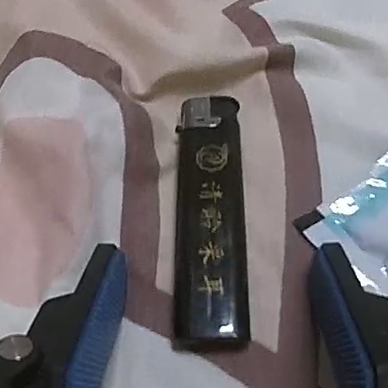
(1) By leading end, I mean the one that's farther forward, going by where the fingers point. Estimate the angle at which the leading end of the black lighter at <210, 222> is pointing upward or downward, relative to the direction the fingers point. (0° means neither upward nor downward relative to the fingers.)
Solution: Up by 37°.
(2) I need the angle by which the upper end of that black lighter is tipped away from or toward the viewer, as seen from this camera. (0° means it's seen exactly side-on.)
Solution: Away by 29°.
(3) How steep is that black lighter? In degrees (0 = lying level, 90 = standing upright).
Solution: 2°.
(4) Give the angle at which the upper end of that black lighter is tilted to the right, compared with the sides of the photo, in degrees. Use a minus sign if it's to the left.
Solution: 0
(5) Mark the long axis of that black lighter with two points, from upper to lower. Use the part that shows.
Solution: <211, 96> and <210, 348>
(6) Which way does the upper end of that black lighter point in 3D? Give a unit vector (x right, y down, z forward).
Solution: [0.02, -0.86, 0.51]
